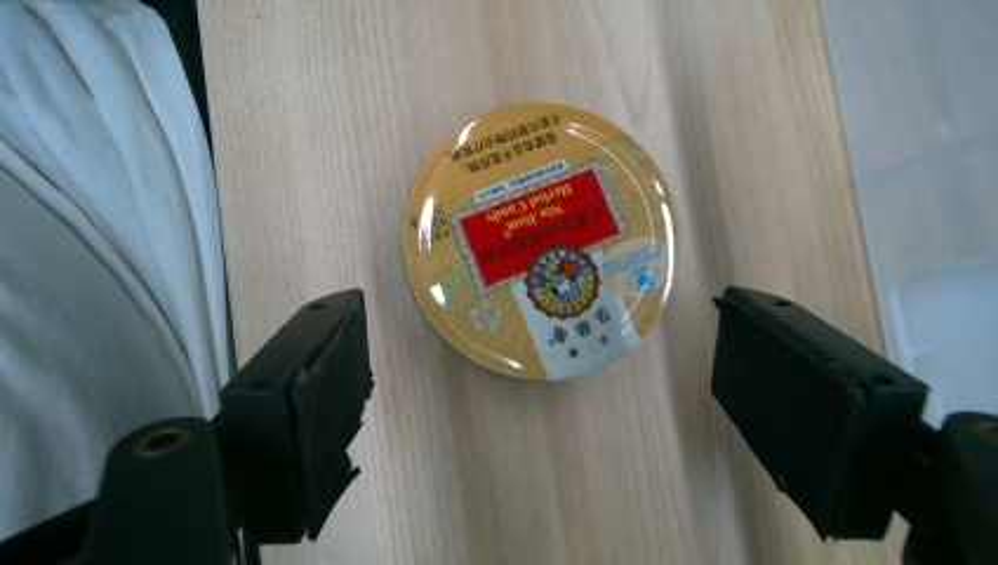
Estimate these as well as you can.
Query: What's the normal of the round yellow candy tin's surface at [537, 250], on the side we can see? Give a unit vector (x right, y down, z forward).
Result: (0.06, -0.07, -1.00)
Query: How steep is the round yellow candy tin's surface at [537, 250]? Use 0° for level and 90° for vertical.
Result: 1 degree.
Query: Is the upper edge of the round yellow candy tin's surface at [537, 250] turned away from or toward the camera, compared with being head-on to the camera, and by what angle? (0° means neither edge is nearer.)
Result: Away by 8 degrees.
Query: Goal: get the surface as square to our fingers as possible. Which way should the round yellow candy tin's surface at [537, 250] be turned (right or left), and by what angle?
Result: Turn it left by 3 degrees.
